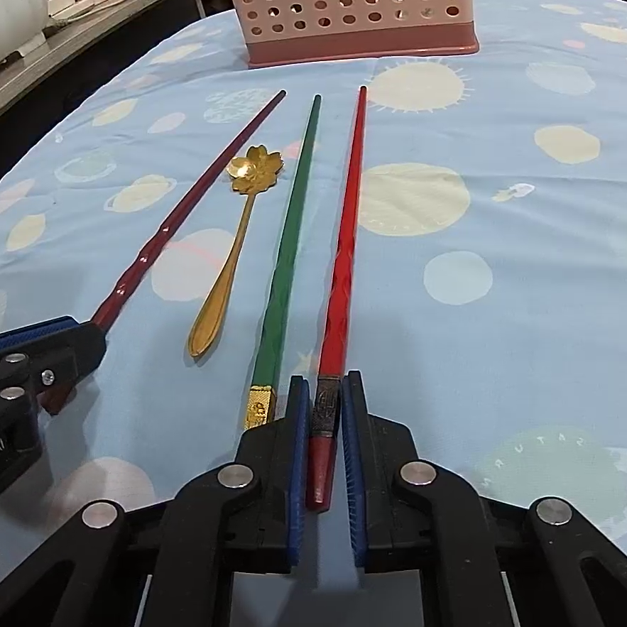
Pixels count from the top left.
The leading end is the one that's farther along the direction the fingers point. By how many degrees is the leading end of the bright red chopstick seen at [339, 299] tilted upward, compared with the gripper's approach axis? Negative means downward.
35
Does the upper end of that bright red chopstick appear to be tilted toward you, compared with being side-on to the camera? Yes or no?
No.
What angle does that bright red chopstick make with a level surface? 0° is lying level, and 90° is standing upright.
1 degree.
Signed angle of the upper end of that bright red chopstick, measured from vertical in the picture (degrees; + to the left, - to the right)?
-7
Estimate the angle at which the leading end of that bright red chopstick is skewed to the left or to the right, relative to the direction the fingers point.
Right by 8 degrees.
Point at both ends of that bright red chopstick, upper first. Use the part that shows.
[363, 86] and [313, 511]
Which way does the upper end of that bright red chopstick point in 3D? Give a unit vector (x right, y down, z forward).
(0.13, -0.80, 0.59)
